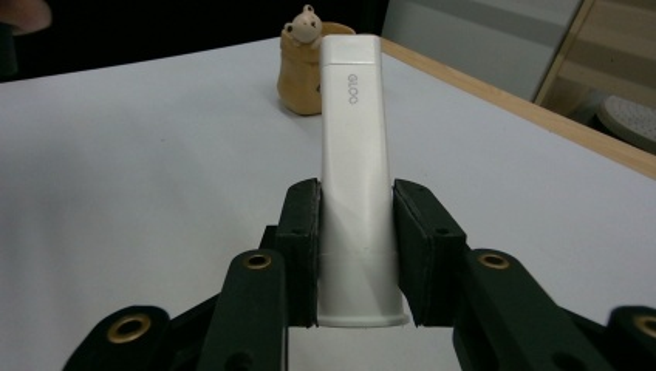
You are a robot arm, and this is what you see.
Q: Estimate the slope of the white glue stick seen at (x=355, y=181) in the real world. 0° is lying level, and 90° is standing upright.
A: 30 deg
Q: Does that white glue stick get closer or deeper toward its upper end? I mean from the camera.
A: deeper
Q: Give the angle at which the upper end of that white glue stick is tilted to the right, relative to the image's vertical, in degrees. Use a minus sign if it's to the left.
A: -3
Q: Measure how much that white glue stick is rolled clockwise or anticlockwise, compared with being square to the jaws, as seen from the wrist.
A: 1 deg anticlockwise
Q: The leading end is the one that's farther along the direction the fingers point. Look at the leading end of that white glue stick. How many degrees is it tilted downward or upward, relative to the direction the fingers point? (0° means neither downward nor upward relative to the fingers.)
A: 53 deg up
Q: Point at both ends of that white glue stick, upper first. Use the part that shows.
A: (x=348, y=34) and (x=361, y=327)
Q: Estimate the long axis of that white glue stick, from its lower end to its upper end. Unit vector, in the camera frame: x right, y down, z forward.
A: (-0.02, -0.95, 0.32)
